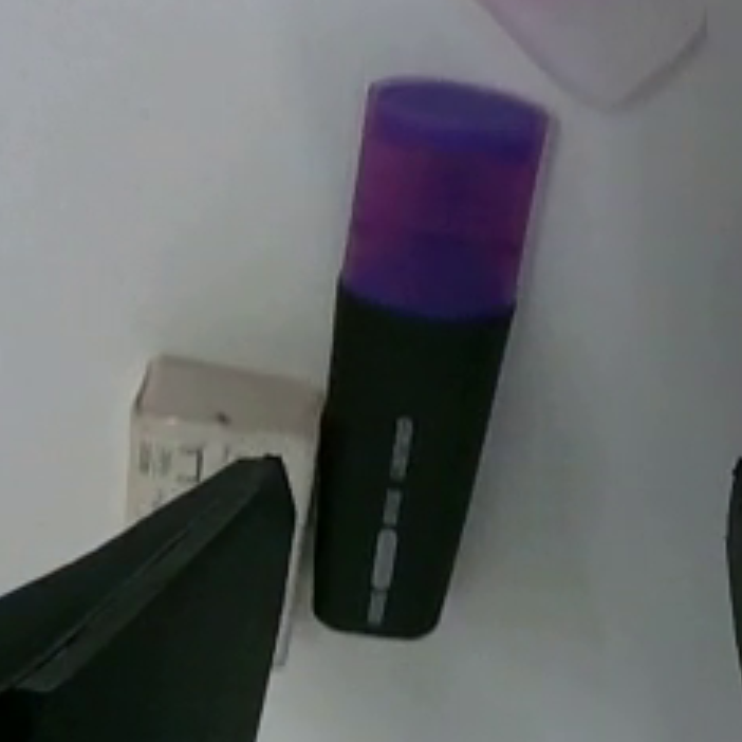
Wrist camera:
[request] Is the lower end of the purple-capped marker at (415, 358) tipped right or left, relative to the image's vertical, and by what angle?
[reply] 9° left.
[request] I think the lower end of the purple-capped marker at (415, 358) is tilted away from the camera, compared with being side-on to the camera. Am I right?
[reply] Yes.
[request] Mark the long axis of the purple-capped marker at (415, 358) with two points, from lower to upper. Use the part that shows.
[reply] (370, 635) and (460, 84)
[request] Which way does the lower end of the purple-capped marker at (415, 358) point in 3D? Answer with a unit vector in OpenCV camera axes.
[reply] x=-0.11, y=0.82, z=0.56
